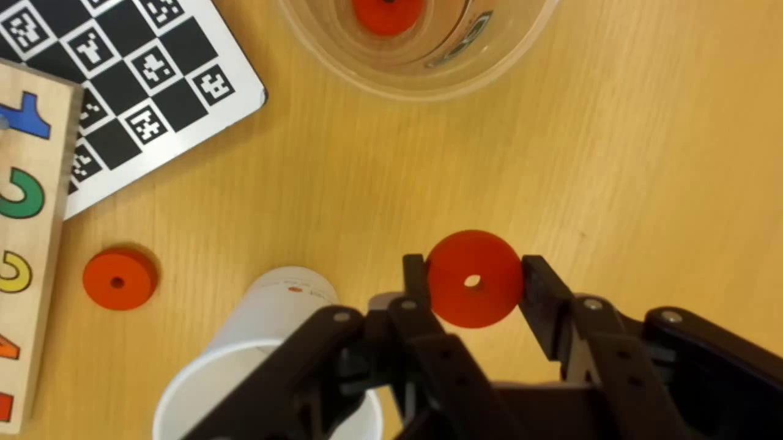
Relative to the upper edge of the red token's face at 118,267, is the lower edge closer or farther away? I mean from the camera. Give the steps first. Normal (right, down, forward): [0.14, 0.30, -0.95]
Result: Farther away
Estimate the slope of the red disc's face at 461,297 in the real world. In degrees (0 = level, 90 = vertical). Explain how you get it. Normal (right, down, forward): [0.03, 0.13, -0.99]
Up: [0.14, 0.30, -0.94]
Result: 12°
